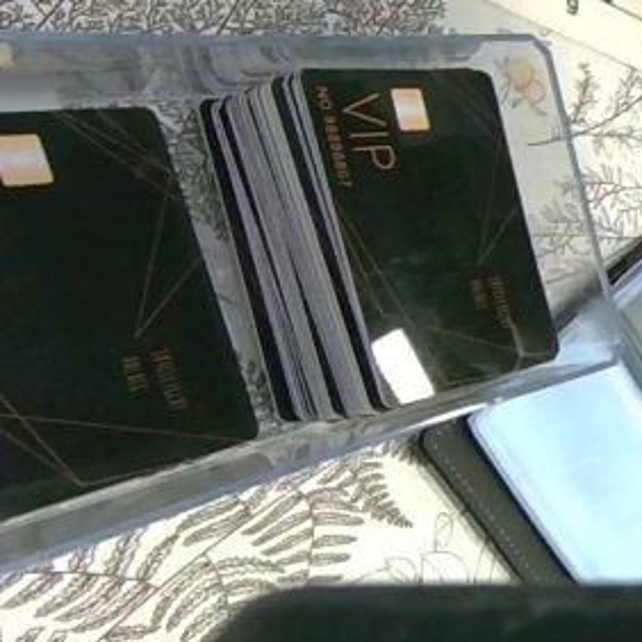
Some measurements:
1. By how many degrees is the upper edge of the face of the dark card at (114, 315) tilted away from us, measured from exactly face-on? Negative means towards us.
5
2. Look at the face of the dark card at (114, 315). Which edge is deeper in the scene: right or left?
right
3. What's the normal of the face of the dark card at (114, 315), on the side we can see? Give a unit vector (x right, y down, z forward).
[0.45, -0.08, -0.89]
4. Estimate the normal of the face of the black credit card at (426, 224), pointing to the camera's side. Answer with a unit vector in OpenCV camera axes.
[0.46, -0.09, -0.88]
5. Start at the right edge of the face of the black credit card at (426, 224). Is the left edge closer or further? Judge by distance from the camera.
closer
